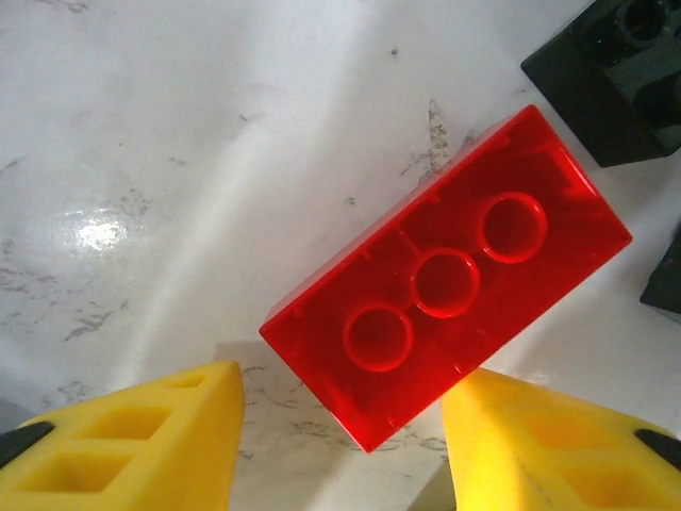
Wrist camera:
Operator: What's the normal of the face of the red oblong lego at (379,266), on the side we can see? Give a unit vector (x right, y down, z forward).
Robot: x=0.04, y=0.09, z=-1.00
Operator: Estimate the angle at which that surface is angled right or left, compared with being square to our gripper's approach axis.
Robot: 3 degrees right
